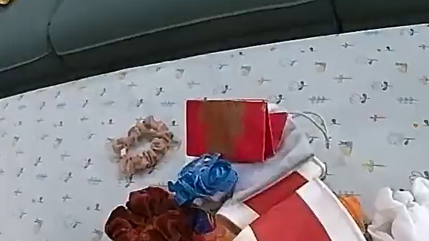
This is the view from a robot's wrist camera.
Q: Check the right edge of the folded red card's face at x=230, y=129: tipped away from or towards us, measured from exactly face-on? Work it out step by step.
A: Normal (right, down, forward): [-0.61, 0.10, -0.79]
Result: towards us
